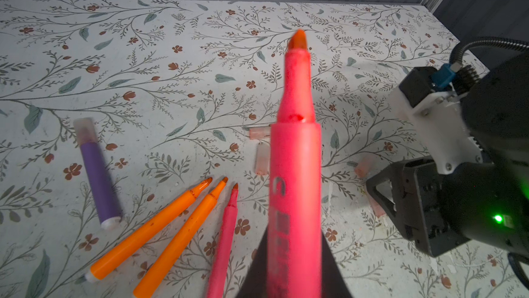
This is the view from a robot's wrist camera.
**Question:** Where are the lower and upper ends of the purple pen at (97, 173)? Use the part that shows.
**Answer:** (113, 228) and (81, 118)

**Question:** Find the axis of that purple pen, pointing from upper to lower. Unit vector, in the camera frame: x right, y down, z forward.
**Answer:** (0.56, 0.76, -0.34)

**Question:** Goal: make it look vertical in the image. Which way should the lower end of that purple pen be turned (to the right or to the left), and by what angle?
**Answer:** Turn it 16 degrees left

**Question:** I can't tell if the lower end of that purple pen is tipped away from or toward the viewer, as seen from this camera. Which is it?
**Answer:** Toward

